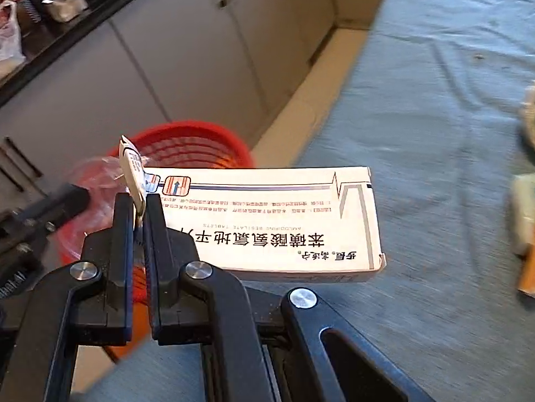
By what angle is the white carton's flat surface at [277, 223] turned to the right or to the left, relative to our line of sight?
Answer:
6° to the right
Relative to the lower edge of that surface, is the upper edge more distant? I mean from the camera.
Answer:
Yes
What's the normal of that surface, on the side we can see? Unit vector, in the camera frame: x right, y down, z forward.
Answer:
(0.06, -0.53, -0.85)
